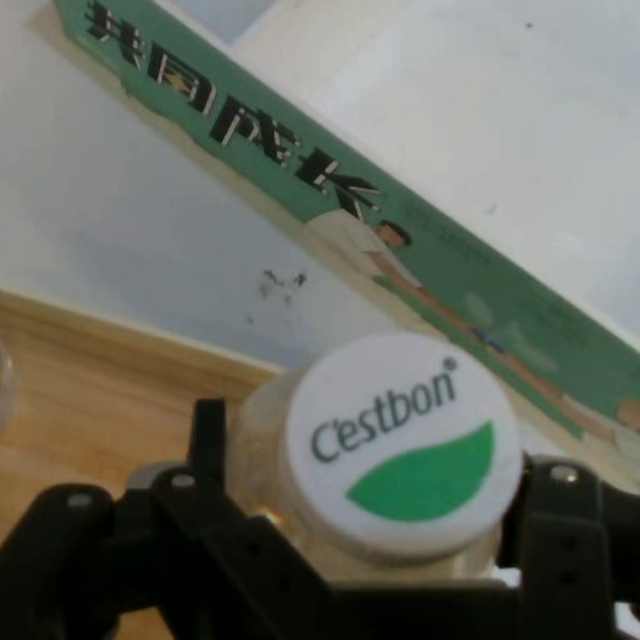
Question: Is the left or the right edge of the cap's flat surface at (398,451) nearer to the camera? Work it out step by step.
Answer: Normal (right, down, forward): [0.14, -0.52, -0.84]
Result: Left.

